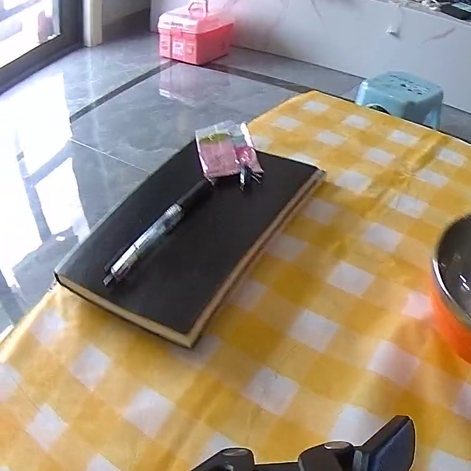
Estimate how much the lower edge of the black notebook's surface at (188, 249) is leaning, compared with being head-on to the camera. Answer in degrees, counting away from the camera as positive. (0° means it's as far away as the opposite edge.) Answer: -47
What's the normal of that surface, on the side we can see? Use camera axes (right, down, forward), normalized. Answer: x=-0.06, y=-0.74, z=-0.67
